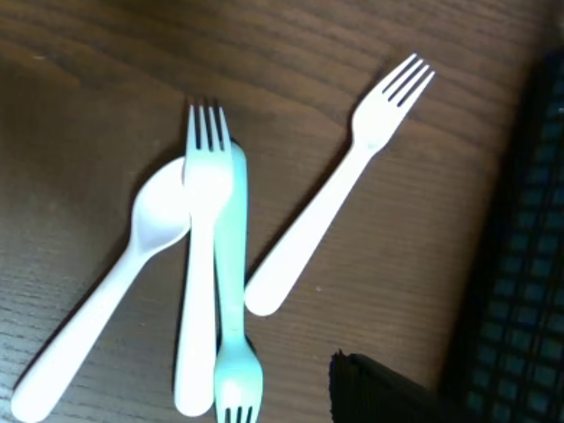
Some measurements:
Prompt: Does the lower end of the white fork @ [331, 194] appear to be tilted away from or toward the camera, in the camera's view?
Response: toward the camera

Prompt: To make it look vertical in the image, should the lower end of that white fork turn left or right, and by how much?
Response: turn it 33° right

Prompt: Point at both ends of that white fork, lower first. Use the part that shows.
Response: [254, 314] and [419, 56]

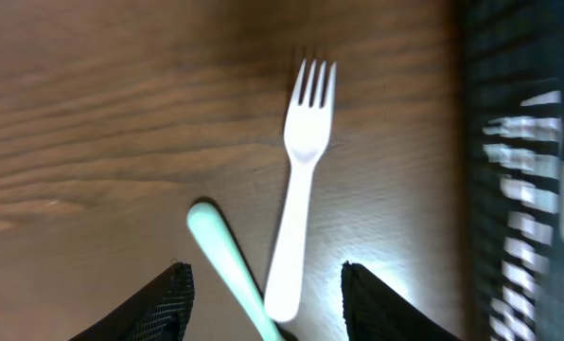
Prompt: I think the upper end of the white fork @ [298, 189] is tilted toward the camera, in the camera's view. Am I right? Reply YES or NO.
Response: YES

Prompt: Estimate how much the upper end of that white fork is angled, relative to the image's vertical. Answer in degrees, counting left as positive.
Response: -8

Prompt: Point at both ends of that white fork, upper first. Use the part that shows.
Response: [316, 61] and [279, 321]

